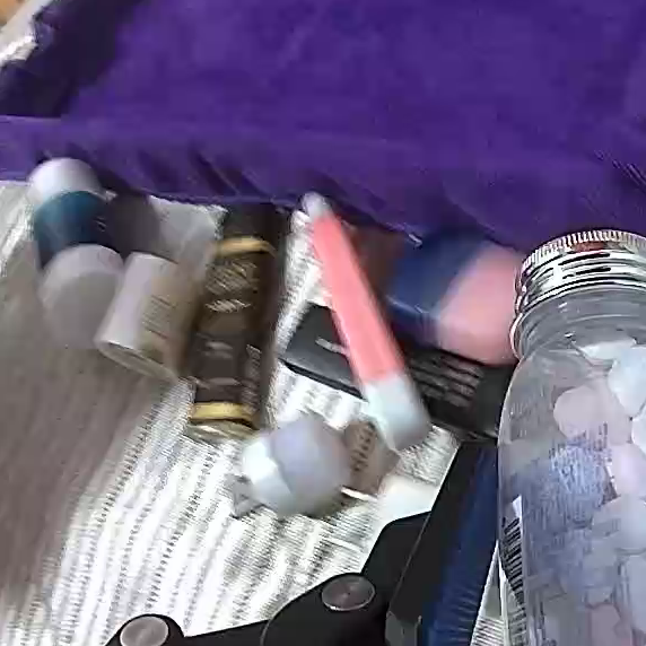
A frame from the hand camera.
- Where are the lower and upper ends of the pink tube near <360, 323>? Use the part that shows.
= <411, 446> and <314, 197>
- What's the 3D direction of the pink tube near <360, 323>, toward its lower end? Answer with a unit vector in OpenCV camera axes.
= [0.26, 0.75, -0.61]
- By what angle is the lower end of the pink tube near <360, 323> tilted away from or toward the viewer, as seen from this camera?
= Toward by 38 degrees.
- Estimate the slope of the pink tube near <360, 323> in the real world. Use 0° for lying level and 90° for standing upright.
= 3 degrees.
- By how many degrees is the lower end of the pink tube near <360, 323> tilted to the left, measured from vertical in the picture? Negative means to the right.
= -21
